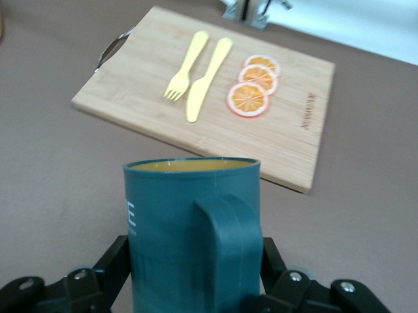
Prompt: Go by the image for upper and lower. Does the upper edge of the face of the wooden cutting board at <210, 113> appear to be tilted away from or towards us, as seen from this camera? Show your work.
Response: Normal (right, down, forward): x=0.07, y=-0.47, z=-0.88
Result: Away

